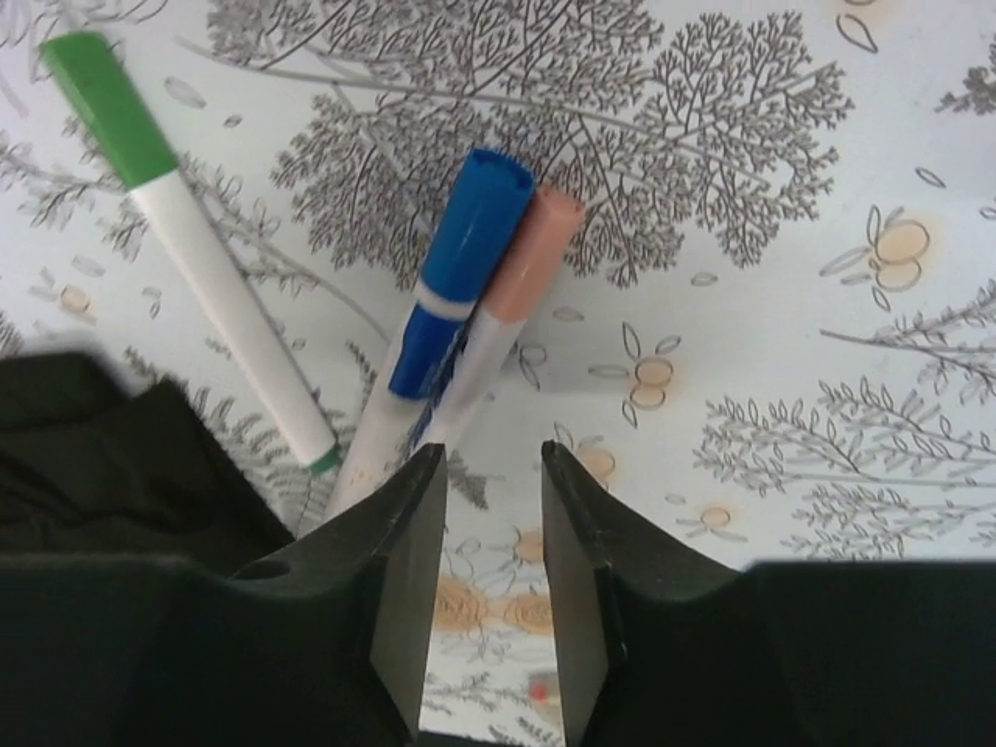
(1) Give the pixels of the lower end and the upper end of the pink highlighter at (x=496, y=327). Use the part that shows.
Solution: (x=431, y=456) and (x=564, y=193)
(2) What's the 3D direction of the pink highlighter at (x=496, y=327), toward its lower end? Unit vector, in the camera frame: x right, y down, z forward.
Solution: [-0.37, 0.68, 0.63]
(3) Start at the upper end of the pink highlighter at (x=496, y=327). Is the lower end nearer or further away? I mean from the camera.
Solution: further away
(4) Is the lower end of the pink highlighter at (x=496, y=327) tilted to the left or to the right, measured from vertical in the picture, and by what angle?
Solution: left by 27 degrees
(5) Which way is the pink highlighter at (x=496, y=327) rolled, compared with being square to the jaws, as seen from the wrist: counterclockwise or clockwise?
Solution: CW
